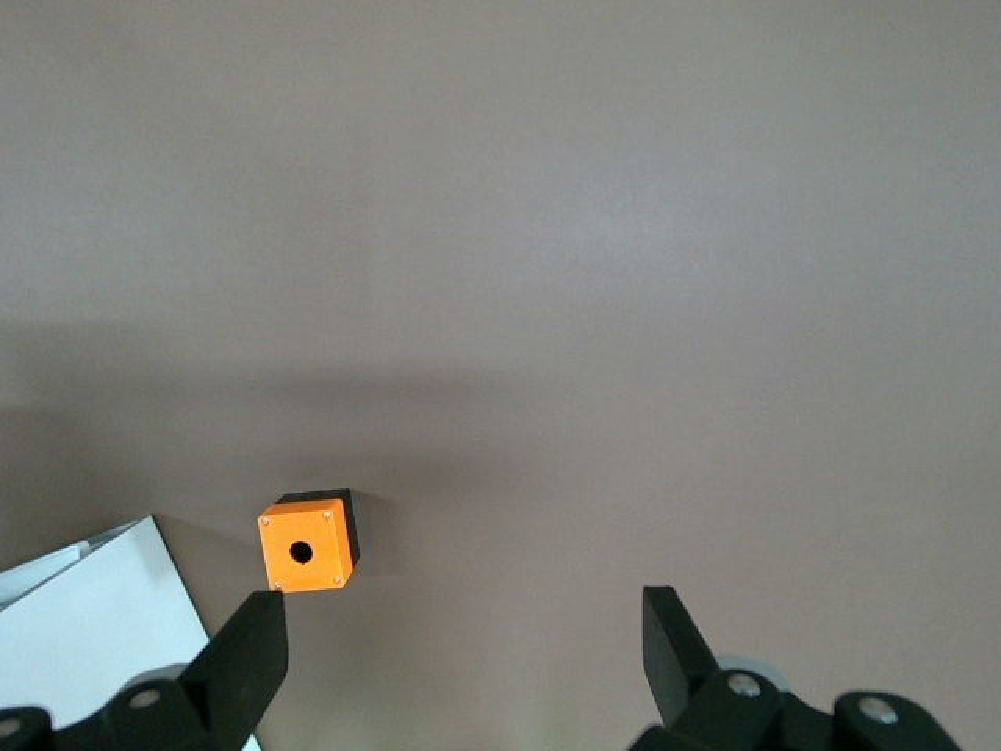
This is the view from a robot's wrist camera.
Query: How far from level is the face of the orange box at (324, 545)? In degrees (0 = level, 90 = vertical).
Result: 1 degree
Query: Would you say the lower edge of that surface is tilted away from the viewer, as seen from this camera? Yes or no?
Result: Yes
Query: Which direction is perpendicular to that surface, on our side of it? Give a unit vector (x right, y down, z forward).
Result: (-0.03, 0.14, -0.99)
